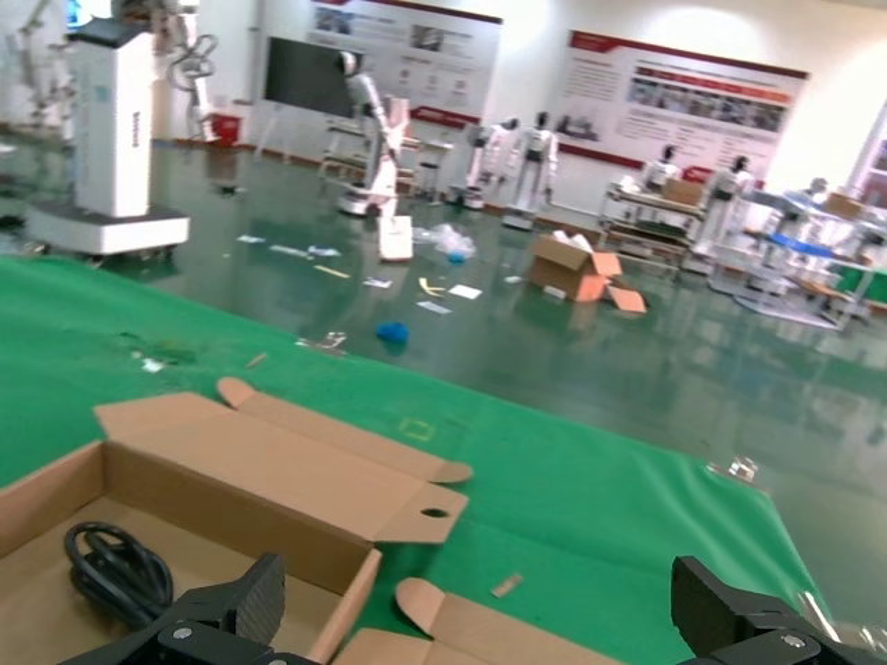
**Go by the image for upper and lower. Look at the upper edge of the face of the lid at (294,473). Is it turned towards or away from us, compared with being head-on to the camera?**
away

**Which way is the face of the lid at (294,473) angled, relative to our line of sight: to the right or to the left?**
right

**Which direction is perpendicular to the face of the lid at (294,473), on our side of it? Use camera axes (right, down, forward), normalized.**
x=0.28, y=-0.96, z=-0.04

